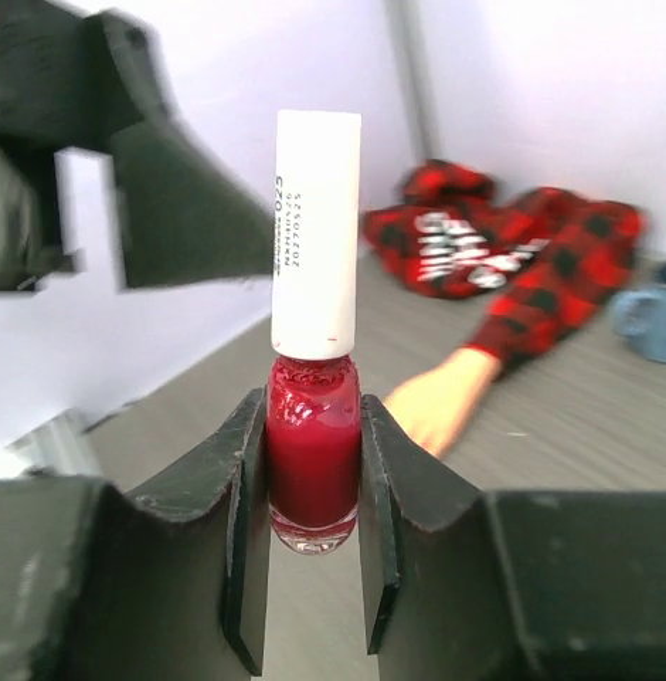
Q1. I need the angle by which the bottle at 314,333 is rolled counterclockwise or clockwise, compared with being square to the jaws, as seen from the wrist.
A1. 1° clockwise

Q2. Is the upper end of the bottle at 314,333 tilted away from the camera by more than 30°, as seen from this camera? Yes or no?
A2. no

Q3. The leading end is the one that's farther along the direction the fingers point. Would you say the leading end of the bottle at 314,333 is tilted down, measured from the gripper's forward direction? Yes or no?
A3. no

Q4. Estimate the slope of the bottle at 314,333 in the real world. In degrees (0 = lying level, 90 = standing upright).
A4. 61°

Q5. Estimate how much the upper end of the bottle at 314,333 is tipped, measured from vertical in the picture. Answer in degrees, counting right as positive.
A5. 1

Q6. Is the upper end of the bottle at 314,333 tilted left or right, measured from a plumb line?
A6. right

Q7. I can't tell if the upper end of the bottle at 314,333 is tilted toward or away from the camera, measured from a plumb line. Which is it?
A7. away from the camera

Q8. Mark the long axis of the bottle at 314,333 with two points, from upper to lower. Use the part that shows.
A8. 319,112 and 309,553

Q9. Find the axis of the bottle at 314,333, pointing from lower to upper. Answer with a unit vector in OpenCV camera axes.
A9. x=0.03, y=-0.96, z=-0.28

